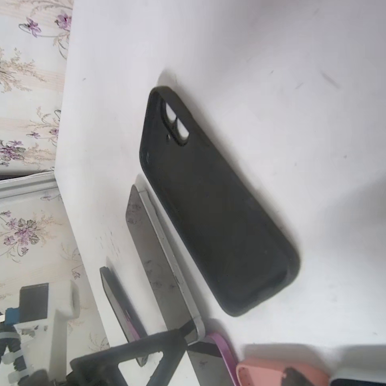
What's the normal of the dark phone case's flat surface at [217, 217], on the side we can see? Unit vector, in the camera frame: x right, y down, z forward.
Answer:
(-0.79, 0.19, -0.58)
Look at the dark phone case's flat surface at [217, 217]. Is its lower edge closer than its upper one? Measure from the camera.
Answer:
no
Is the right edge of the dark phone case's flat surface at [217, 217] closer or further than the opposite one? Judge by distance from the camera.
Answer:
closer
